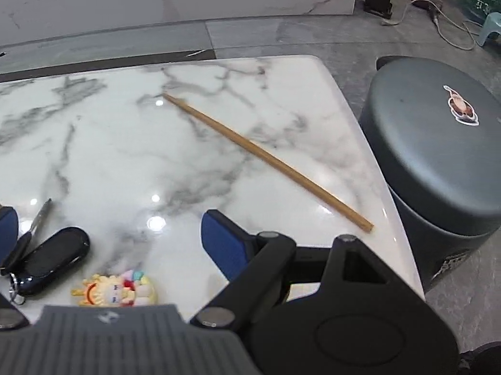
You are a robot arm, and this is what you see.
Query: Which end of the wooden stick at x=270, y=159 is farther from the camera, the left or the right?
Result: the left end
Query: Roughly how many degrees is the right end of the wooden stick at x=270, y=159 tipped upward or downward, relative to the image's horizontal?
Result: 33 deg downward
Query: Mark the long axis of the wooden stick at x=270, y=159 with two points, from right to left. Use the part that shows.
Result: x=372, y=229 and x=163, y=93
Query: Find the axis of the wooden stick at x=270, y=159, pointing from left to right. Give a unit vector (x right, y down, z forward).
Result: [0.78, 0.55, -0.30]
